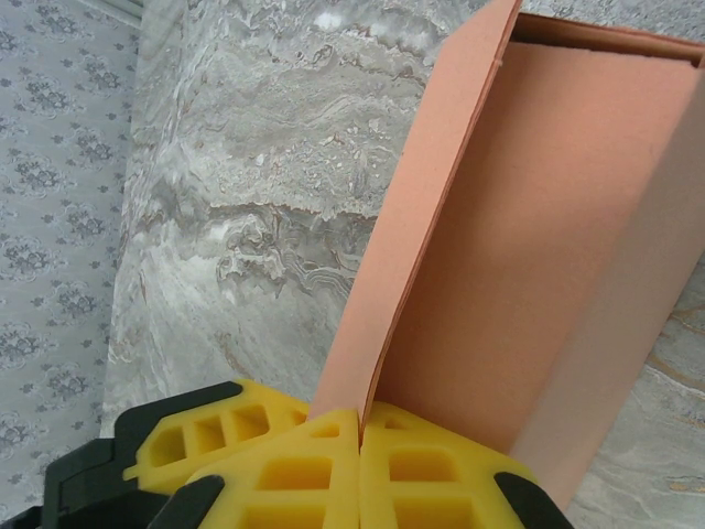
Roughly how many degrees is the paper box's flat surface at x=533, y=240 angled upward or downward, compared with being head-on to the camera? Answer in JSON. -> {"direction": "down", "degrees": 3}
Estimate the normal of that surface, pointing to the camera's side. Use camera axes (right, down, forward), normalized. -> [-0.34, 0.11, -0.93]
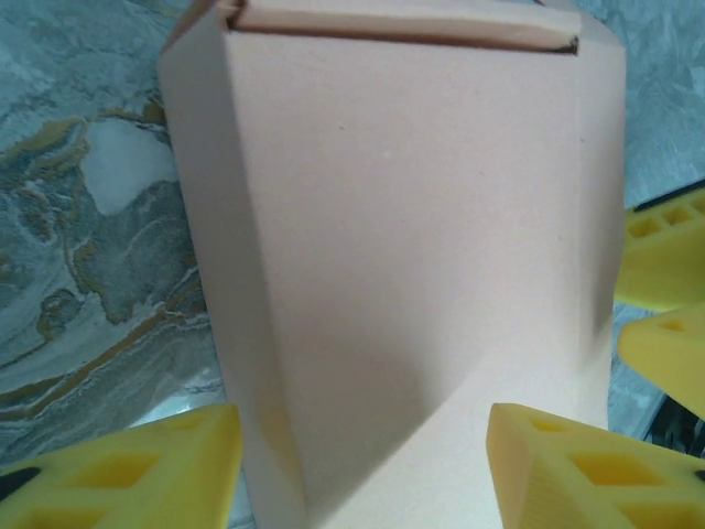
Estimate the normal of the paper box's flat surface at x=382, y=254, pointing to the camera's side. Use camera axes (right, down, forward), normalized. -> [0.56, 0.14, -0.82]
